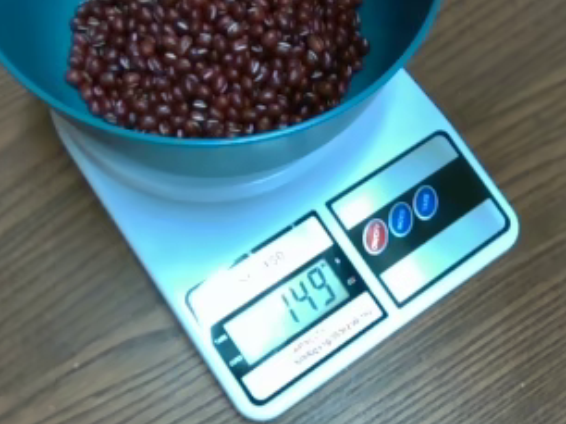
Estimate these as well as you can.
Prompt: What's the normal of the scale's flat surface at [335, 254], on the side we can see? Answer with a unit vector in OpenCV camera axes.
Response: (0.09, -0.28, -0.96)

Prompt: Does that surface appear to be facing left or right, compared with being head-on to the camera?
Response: right

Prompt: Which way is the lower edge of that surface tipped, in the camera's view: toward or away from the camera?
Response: toward the camera

